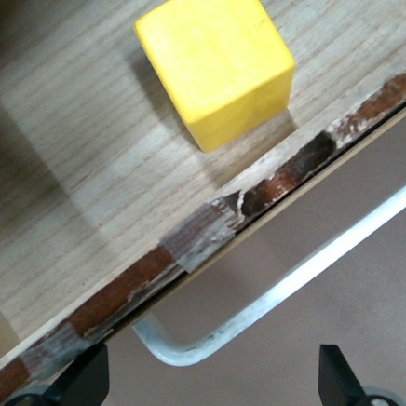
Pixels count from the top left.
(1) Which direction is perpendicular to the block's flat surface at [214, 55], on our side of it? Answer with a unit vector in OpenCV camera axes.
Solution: x=-0.14, y=-0.07, z=-0.99
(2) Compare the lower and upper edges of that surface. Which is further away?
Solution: The upper edge.
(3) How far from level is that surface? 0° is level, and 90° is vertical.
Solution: 3 deg.
